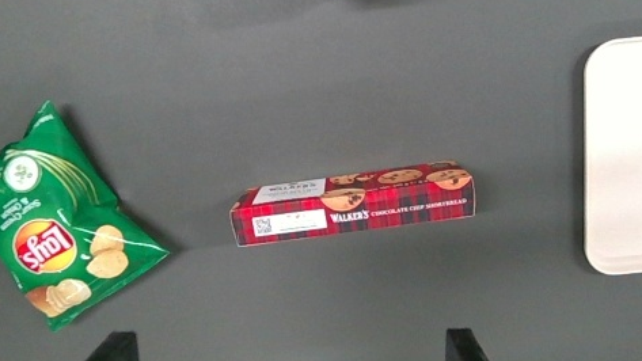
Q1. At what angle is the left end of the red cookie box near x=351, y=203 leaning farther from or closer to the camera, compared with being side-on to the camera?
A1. closer to the camera by 3°

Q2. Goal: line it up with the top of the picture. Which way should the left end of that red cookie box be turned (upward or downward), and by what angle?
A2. turn it upward by 9°

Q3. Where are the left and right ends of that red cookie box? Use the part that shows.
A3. x=231, y=221 and x=473, y=184

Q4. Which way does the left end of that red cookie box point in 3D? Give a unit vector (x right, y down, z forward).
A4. [-0.99, 0.15, 0.00]

